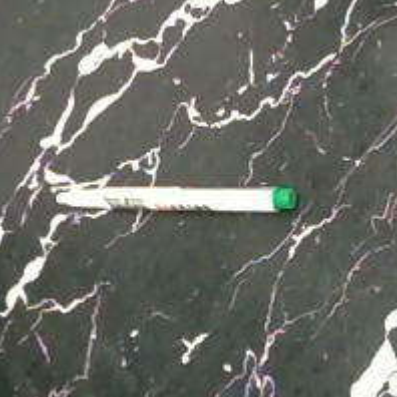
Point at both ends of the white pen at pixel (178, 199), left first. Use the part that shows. (56, 197) and (297, 201)
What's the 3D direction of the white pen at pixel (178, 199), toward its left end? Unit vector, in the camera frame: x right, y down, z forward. x=-0.85, y=-0.01, z=0.52
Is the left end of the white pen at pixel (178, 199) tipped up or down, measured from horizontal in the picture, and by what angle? 1 degree up
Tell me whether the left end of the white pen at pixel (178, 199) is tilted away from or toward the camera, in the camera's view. away
